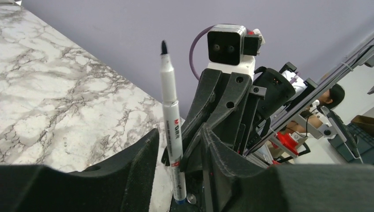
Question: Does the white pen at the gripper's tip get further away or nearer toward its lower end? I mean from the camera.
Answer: Further away.

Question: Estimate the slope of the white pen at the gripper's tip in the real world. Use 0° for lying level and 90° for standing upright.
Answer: 51°.

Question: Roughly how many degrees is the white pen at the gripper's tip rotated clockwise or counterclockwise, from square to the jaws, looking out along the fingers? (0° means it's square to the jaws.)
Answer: 3° counterclockwise.

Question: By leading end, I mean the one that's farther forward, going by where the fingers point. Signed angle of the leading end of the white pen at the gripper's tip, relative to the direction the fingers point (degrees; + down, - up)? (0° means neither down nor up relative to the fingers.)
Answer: -69

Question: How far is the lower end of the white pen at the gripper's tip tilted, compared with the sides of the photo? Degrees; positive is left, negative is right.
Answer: -5

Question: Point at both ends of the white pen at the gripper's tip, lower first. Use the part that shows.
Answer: (180, 204) and (164, 40)

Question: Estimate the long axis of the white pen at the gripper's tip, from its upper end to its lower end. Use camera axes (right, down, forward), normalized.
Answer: [0.04, 0.88, 0.48]

